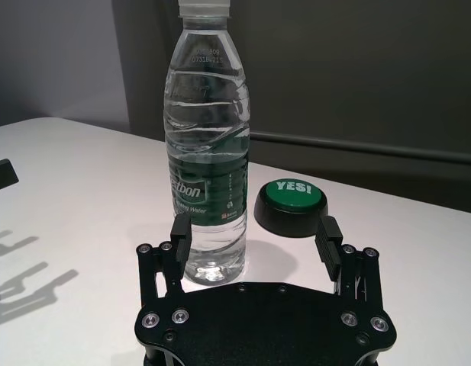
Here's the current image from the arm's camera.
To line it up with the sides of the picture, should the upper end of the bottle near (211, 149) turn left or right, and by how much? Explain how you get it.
Ends: upper (203, 0); lower (219, 284)
Result: Turn it 3 deg right.
